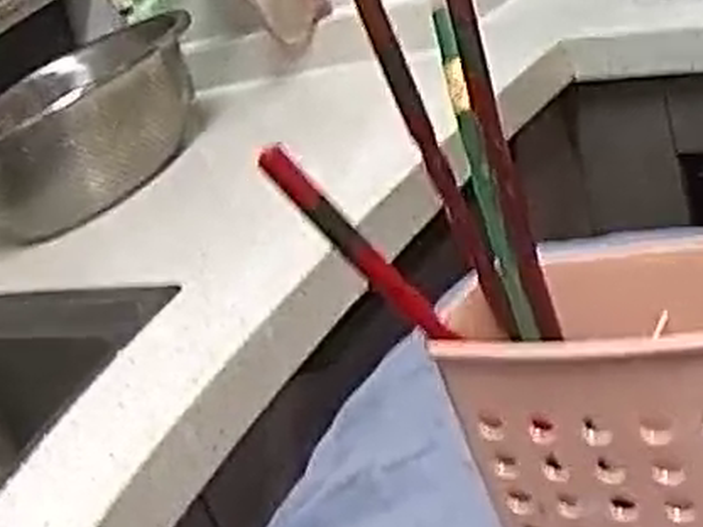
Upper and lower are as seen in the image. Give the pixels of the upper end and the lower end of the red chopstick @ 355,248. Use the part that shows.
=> 263,148 and 451,345
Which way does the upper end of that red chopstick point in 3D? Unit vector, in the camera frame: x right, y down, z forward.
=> x=-0.69, y=-0.65, z=-0.33
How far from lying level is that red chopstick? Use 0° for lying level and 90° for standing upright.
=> 69°.
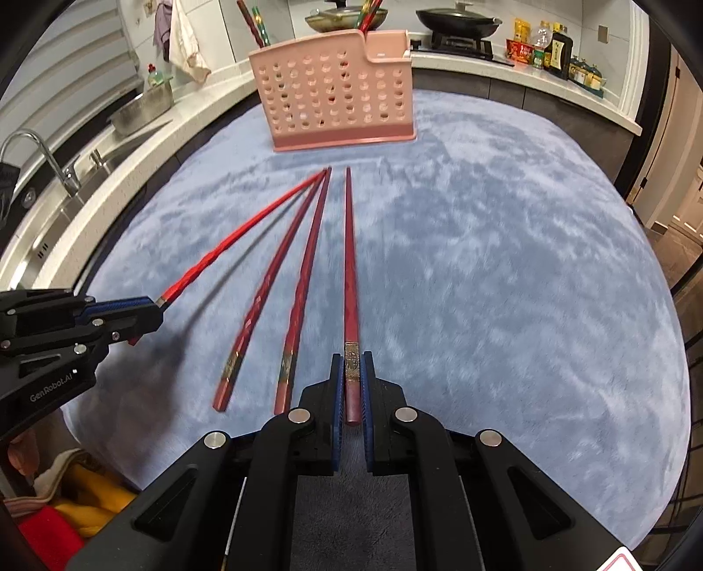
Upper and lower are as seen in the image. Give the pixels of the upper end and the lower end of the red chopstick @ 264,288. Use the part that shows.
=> 324,171 and 217,411
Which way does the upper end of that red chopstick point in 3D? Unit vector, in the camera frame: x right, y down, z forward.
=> x=0.23, y=-0.82, z=0.53
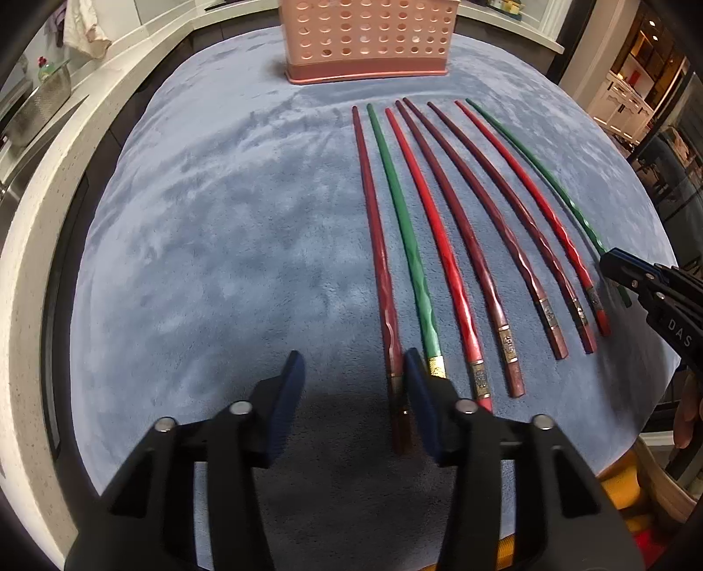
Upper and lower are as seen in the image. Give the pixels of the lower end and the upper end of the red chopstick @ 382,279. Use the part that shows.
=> 402,453 and 353,106
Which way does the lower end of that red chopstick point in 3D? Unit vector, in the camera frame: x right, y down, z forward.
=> x=0.09, y=0.93, z=-0.34
